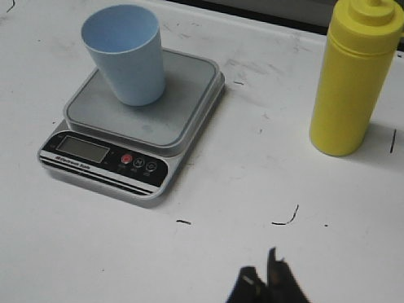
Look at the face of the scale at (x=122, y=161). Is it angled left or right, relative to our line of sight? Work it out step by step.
Normal (right, down, forward): x=-0.14, y=-0.52, z=-0.85
Result: left
